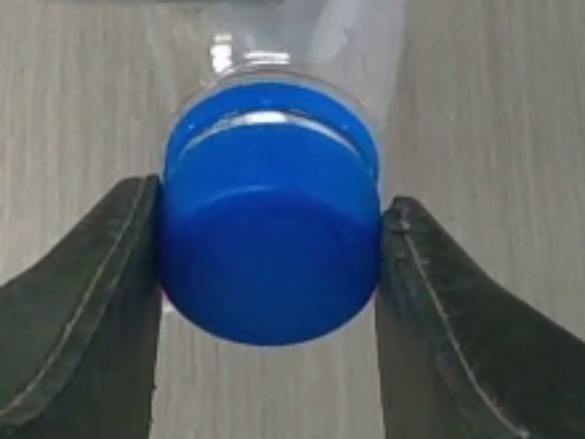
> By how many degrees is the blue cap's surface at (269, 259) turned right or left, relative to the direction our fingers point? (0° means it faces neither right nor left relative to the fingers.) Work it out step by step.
Normal (right, down, forward): x=0.02, y=0.60, z=-0.80
Fingers: x=0.00, y=-0.84, z=0.54
Result: 1° right
